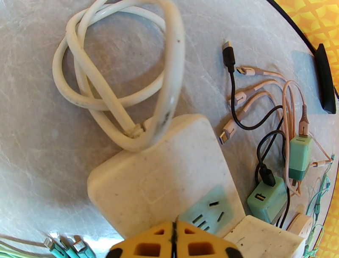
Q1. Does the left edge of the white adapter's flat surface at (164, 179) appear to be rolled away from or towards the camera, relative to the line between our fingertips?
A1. Towards.

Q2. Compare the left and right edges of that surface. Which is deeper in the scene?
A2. Right.

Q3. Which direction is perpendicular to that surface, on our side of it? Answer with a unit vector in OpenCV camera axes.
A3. [0.40, 0.00, -0.92]

